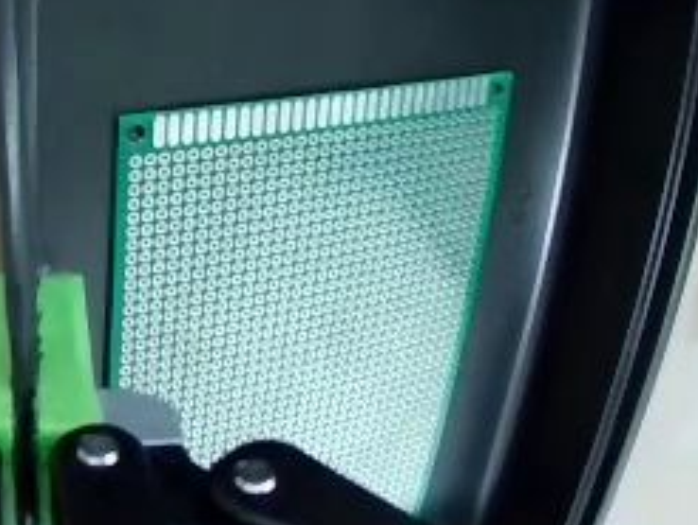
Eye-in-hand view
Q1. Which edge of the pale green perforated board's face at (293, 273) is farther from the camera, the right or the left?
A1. The right edge.

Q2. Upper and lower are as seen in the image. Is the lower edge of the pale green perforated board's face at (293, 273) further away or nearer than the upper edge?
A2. Further away.

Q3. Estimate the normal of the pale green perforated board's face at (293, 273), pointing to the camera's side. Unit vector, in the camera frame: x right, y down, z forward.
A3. (0.45, 0.48, -0.75)

